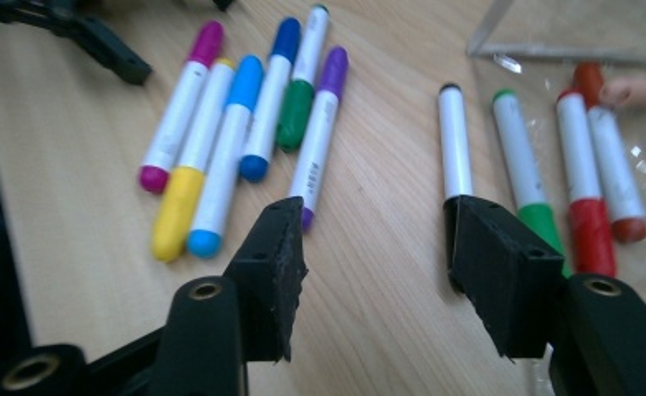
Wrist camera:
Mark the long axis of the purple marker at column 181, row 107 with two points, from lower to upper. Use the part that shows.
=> column 149, row 191 and column 215, row 21
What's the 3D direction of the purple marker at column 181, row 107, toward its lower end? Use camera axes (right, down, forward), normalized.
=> x=-0.08, y=0.86, z=-0.51
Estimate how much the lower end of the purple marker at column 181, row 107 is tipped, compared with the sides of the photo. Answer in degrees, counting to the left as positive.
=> 21
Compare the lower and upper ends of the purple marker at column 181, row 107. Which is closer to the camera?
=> lower
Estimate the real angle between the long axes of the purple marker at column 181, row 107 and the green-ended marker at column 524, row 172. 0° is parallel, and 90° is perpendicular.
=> 2°
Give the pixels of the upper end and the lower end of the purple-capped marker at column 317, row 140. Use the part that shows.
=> column 339, row 46 and column 297, row 228
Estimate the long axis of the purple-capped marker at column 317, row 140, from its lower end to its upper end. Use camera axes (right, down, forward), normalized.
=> x=0.17, y=-0.85, z=0.50
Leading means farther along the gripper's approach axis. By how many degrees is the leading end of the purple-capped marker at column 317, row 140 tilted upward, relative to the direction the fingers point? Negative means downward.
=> 41
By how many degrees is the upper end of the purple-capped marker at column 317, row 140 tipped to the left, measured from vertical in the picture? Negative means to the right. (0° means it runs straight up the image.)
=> -13
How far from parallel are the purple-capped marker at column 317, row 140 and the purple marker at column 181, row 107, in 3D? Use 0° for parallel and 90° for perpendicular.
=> 5°
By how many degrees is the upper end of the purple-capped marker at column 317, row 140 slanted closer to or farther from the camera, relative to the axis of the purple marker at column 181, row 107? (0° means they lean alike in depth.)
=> 1° closer
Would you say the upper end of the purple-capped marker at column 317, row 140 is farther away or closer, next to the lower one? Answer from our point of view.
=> farther away
